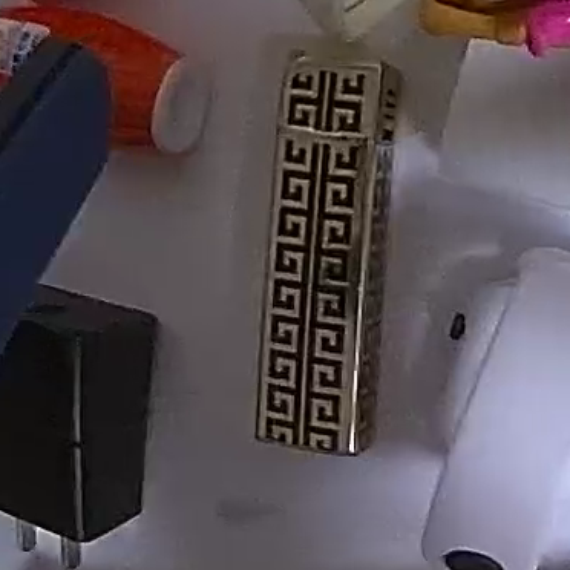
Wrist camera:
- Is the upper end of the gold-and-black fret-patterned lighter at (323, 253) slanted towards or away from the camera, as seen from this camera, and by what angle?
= Towards the camera by 7°.
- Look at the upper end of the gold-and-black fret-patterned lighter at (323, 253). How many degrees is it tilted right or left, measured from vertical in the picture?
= Right by 4°.
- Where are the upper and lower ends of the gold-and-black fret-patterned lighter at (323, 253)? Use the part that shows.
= (339, 50) and (311, 454)
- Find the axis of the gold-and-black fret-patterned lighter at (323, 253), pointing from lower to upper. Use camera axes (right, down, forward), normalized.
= [0.09, -0.99, -0.15]
